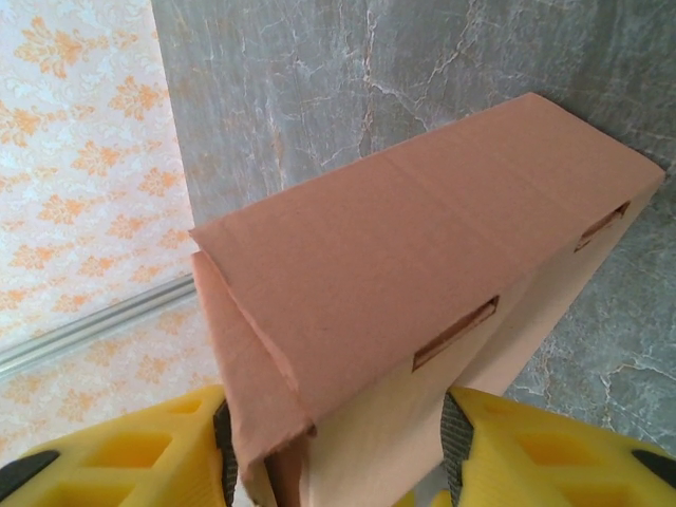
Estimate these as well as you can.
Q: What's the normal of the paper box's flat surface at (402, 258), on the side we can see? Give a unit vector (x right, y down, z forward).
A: [-0.03, -0.64, -0.77]
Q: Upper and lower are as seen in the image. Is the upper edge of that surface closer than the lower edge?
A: No.
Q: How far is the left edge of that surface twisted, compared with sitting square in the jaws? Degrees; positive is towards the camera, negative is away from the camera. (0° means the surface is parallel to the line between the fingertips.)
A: -1
